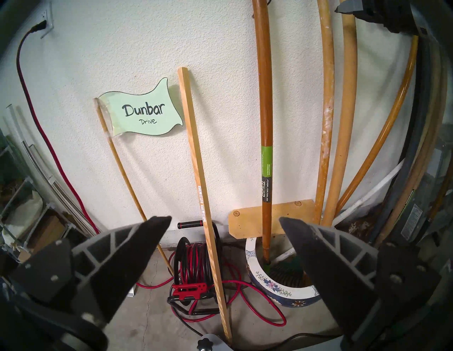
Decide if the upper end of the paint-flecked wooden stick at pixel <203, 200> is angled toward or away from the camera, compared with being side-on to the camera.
Toward the camera.

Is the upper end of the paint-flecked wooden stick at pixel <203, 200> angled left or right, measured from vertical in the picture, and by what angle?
10° left.

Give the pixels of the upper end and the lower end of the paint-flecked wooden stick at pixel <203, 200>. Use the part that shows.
<183, 67> and <231, 344>

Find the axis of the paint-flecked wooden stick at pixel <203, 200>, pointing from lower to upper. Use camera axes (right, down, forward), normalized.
[-0.13, -0.97, -0.20]

